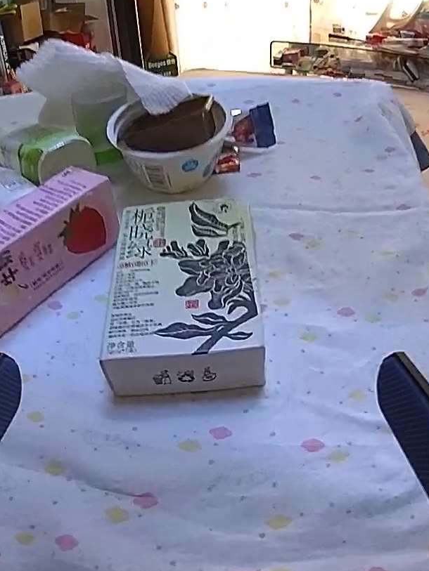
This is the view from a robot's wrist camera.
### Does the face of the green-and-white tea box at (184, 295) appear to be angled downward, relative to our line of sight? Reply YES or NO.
NO

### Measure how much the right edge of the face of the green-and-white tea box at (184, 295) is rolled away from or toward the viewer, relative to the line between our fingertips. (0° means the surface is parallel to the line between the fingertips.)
Toward by 5 degrees

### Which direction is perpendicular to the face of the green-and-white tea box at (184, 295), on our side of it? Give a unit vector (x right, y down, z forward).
x=-0.06, y=-0.71, z=-0.70

